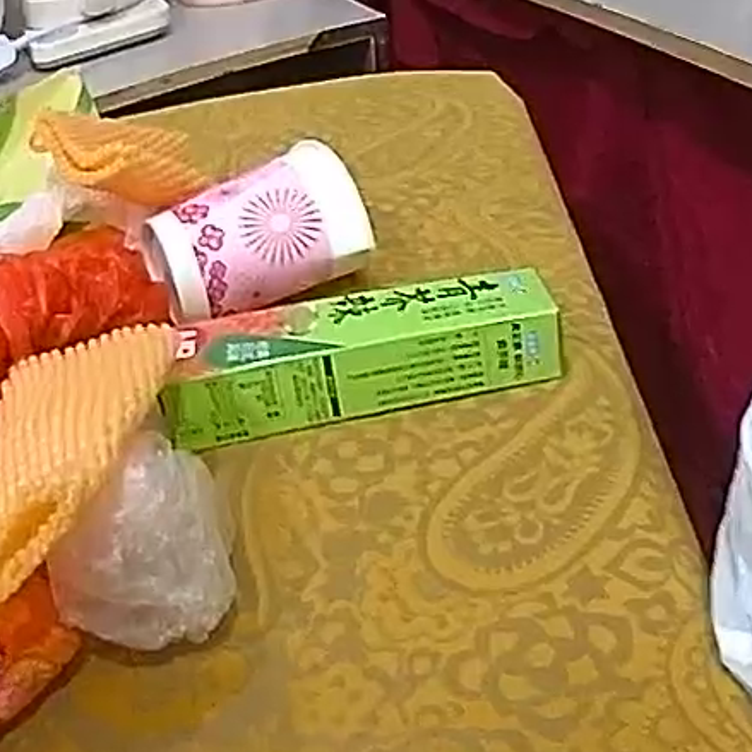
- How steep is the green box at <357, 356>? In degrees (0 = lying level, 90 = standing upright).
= 0 degrees
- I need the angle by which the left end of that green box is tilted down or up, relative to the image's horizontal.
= down by 13 degrees
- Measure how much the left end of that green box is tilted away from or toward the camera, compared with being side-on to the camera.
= toward the camera by 2 degrees
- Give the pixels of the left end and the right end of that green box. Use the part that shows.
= <159, 404> and <558, 312>
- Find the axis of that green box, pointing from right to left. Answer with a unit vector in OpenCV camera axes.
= x=-0.98, y=0.21, z=-0.04
